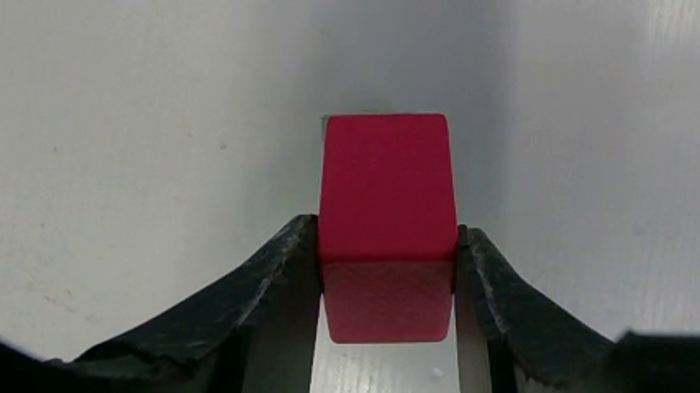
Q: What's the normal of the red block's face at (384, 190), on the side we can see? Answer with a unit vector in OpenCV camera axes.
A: (-0.06, -0.64, -0.77)
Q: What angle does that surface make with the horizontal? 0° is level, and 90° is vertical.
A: 42 degrees
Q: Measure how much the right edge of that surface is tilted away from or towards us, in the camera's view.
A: Towards by 2 degrees
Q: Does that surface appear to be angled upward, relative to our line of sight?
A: Yes
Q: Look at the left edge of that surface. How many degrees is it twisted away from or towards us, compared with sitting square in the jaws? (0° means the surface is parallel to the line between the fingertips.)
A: Towards by 1 degree
